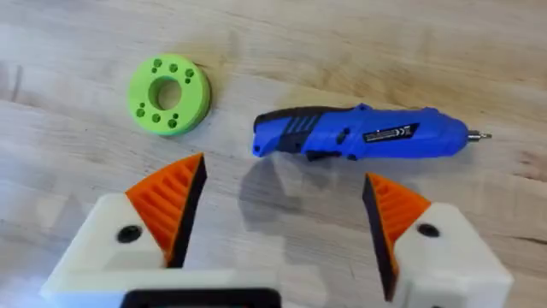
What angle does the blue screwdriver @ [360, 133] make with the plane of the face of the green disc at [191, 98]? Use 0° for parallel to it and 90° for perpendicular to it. 3 deg
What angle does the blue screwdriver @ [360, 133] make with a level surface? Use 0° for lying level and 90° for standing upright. 3 deg
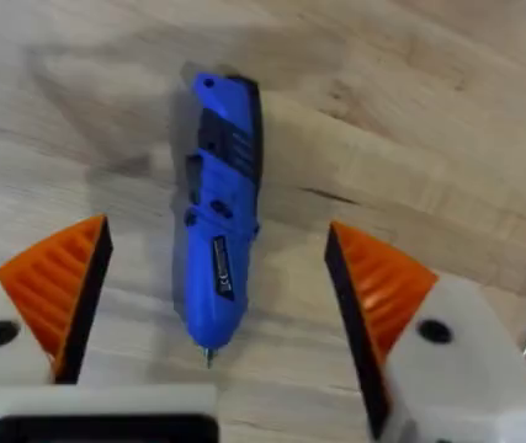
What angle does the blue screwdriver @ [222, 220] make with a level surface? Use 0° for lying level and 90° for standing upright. 4 deg
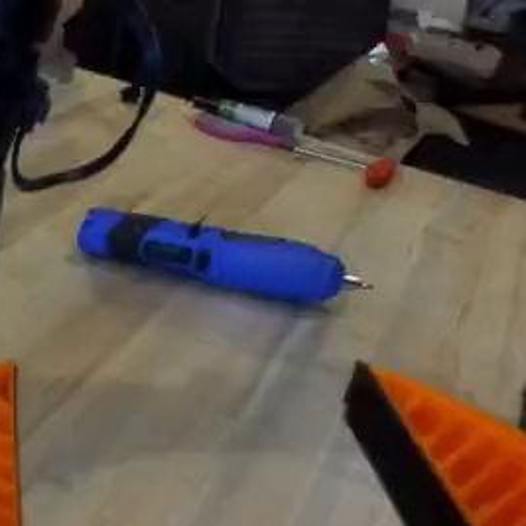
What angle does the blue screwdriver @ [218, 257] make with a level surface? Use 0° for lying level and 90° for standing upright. 2 deg
